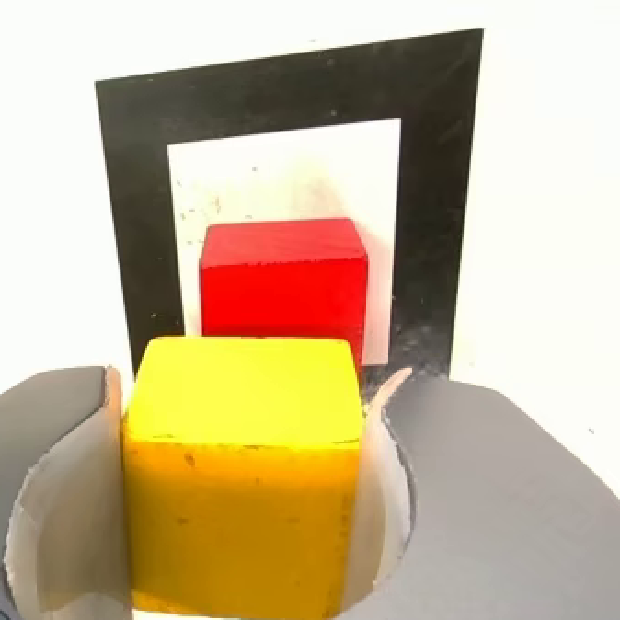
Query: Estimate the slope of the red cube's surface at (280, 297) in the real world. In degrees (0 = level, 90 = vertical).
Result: 4 degrees
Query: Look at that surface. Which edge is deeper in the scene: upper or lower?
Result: the lower edge
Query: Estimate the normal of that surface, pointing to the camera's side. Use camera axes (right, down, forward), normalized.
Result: x=0.02, y=0.36, z=-0.93
